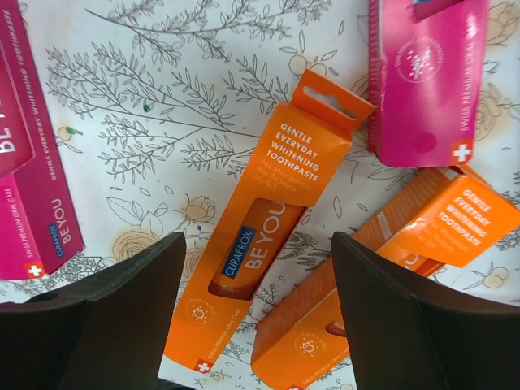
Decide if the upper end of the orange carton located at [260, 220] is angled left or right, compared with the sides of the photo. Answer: right
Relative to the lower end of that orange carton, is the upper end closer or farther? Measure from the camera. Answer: closer
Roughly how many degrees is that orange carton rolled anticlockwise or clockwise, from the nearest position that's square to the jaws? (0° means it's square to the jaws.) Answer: clockwise by 30 degrees
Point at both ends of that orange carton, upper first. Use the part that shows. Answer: [337, 84] and [178, 363]
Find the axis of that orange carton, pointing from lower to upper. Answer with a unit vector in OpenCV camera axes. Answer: x=0.45, y=-0.83, z=-0.33
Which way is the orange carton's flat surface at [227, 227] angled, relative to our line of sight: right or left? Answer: left
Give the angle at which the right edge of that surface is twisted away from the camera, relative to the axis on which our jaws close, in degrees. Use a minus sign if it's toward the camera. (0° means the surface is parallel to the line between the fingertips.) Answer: -7
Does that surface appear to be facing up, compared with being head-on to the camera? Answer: no
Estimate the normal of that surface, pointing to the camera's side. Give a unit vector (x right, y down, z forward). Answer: x=-0.13, y=0.31, z=-0.94
